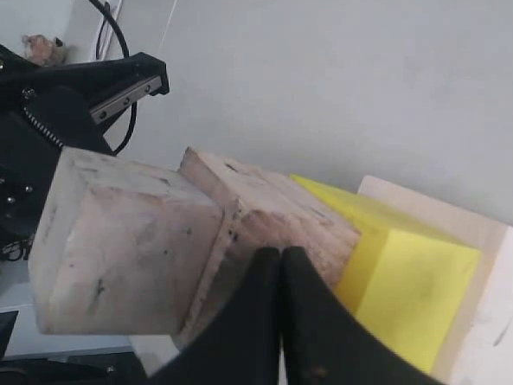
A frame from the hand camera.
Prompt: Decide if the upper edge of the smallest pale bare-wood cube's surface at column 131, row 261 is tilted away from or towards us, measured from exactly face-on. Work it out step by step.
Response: Normal (right, down, forward): (0.48, 0.28, -0.83)
Result: Towards

